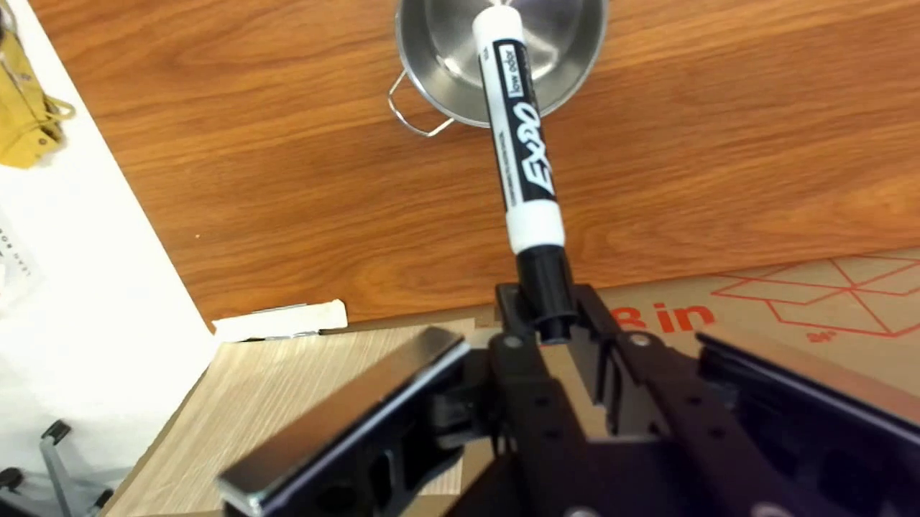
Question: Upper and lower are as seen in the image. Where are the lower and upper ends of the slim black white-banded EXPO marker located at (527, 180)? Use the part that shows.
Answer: (557, 342) and (495, 5)

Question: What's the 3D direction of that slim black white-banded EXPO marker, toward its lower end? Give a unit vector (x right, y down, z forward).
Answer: (0.11, 0.93, -0.36)

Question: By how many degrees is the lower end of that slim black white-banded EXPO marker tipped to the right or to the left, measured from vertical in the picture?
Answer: Right by 10°

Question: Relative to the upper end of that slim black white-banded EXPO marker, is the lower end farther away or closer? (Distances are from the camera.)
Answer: Closer

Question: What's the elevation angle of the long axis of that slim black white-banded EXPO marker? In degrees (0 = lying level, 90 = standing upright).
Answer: 49°

